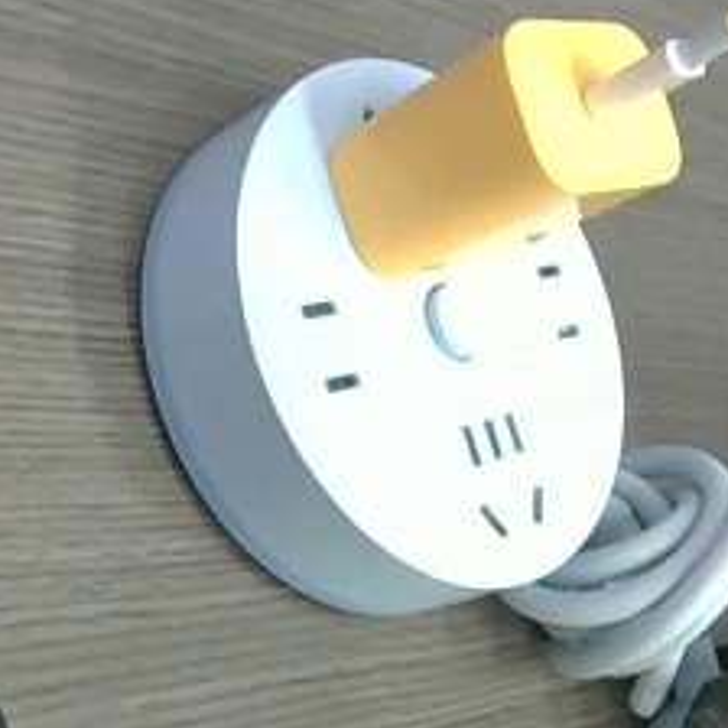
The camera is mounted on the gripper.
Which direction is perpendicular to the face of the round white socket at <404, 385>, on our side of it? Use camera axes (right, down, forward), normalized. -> x=0.66, y=-0.28, z=-0.69
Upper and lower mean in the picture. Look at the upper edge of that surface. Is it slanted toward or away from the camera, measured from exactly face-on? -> Away
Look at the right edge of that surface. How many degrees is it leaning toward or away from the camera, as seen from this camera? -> Away by 45°
